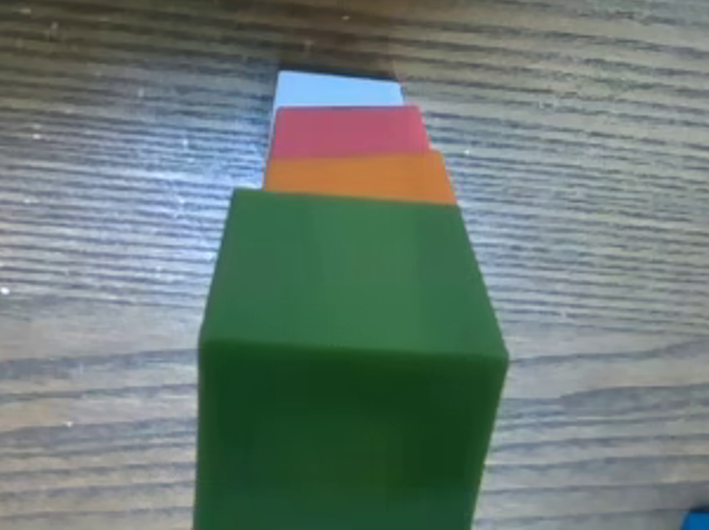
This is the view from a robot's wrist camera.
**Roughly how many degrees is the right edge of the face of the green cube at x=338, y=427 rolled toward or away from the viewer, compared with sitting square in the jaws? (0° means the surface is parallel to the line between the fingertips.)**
5 deg away.

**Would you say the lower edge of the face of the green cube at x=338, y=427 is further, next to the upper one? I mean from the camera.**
Yes.

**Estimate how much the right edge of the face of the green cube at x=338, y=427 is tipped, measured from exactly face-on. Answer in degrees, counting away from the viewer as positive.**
0

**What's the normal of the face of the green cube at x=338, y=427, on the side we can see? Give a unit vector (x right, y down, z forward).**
x=0.01, y=0.50, z=-0.86

